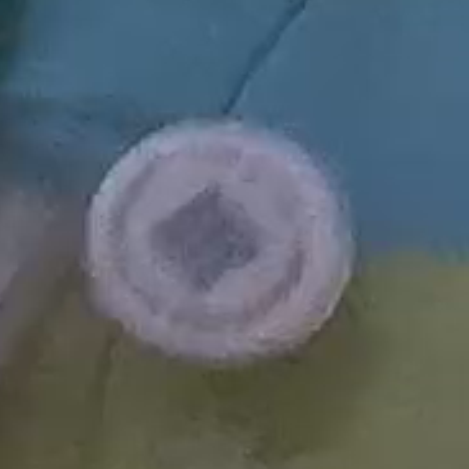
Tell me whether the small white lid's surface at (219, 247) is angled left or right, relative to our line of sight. left
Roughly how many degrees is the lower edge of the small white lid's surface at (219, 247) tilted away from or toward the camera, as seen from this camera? 3° toward
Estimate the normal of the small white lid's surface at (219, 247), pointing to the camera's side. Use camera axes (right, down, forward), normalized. (-0.18, -0.06, -0.98)
